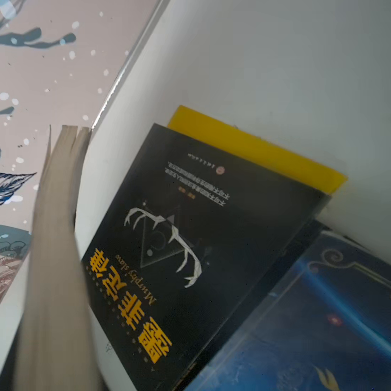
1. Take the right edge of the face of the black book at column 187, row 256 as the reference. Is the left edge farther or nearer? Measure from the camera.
farther
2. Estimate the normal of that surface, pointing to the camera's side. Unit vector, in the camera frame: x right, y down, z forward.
[-0.44, -0.18, -0.88]
